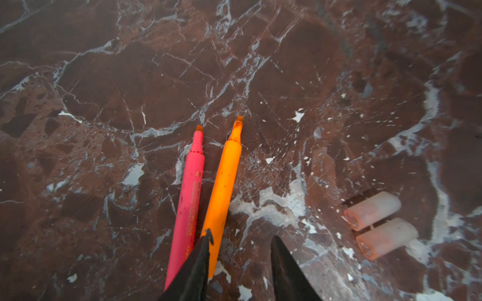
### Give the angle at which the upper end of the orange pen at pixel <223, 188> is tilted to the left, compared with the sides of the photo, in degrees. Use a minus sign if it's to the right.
-11

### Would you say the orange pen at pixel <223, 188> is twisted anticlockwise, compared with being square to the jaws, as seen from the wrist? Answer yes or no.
No.

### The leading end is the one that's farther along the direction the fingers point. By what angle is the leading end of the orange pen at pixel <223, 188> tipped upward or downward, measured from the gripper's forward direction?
46 deg up.

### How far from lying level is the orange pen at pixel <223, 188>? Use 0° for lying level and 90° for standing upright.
1 deg.

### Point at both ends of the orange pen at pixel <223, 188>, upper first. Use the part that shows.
<238, 115> and <205, 277>

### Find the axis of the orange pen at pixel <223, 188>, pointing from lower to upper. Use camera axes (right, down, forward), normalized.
x=0.19, y=-0.94, z=0.29

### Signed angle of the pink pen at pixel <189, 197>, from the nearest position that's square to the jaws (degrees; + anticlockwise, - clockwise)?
-7

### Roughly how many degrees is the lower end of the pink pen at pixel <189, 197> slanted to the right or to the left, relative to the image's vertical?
9 deg left.

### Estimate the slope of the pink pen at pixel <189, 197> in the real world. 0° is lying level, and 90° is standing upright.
0 deg.

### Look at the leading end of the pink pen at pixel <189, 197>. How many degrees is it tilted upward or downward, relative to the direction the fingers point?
45 deg up.

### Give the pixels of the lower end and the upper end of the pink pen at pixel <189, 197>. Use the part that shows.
<174, 289> and <200, 125>

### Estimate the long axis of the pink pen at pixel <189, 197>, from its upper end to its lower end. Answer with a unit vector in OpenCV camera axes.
x=-0.08, y=0.95, z=-0.30

